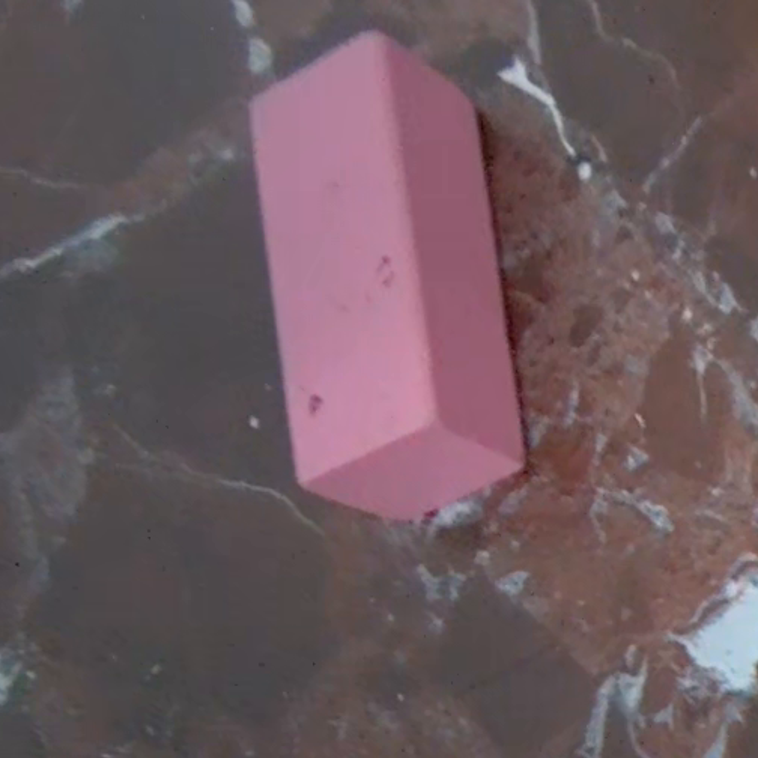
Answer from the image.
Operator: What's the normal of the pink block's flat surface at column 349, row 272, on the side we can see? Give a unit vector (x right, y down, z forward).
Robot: (-0.80, -0.31, -0.51)
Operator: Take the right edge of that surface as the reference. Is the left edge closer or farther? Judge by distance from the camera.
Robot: farther
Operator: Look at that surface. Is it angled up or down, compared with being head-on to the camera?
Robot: up
